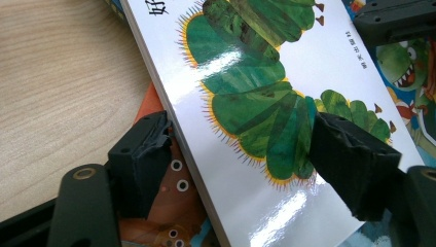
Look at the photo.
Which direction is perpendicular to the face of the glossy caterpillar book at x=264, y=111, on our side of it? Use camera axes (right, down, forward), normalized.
[0.33, -0.21, -0.92]

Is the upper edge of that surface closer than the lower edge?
No

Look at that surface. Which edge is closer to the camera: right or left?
The left edge

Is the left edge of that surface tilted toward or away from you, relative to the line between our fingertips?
Toward

